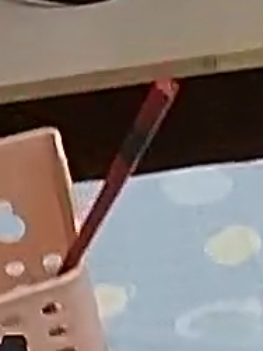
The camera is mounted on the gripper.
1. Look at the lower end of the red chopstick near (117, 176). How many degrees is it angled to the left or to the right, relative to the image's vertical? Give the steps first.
Ends: lower (62, 275); upper (171, 76)
Result: left by 29 deg
